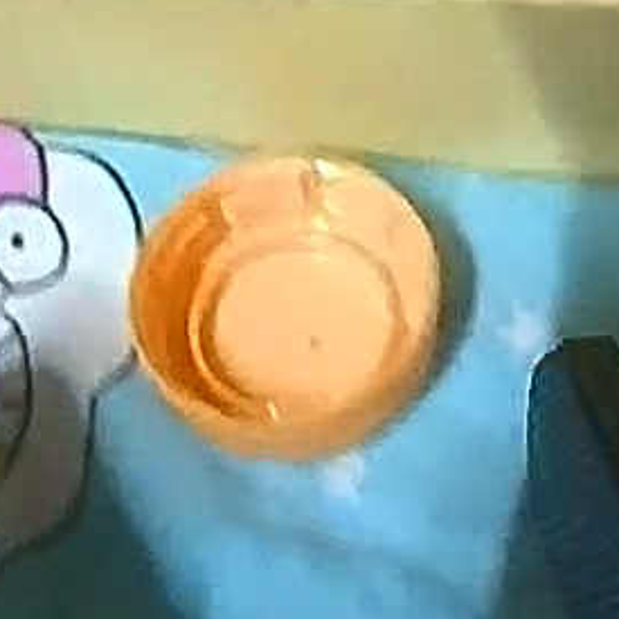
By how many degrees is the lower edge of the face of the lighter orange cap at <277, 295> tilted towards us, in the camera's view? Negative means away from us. 13
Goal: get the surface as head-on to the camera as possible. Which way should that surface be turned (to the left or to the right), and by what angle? turn it 11 deg to the right
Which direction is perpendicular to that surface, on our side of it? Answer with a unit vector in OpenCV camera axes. [-0.16, -0.20, -0.96]
